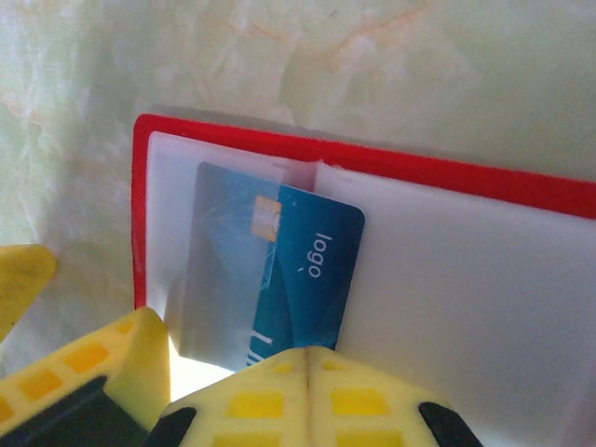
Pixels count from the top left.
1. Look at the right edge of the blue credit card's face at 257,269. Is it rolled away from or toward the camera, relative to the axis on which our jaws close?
Toward.
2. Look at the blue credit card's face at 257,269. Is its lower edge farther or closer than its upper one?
Farther.
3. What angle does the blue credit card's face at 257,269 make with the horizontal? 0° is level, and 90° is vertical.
2 degrees.
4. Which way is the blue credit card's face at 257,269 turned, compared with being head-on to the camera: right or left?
Left.
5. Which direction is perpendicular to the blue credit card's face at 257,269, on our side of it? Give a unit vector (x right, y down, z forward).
(-0.56, 0.11, -0.82)
